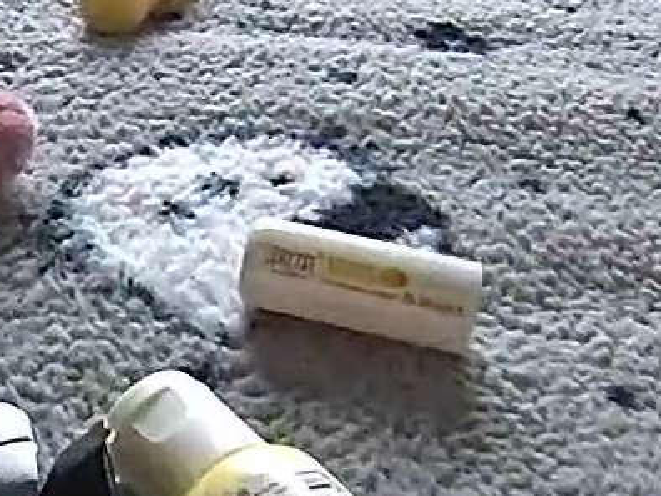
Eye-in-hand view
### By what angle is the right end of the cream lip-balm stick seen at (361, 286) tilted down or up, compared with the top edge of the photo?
12° down

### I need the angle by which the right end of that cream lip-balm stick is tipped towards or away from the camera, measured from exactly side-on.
3° away from the camera

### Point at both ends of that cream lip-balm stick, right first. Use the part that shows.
(480, 312) and (240, 261)

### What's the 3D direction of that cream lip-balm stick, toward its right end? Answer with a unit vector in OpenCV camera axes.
(0.98, 0.19, 0.01)

